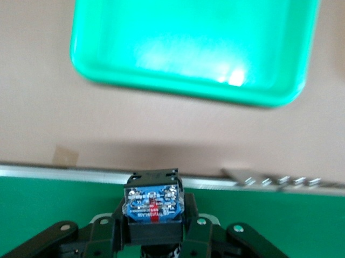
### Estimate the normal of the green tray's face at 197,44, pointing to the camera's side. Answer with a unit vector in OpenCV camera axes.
[0.00, 0.05, -1.00]

